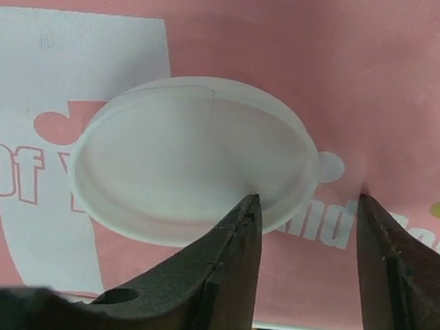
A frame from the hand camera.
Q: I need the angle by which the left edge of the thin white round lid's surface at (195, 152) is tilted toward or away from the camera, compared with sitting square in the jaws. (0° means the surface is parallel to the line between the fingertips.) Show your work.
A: Normal (right, down, forward): [-0.15, 0.61, -0.78]
Line between the fingertips: [0.98, 0.02, -0.18]
Result: 0°
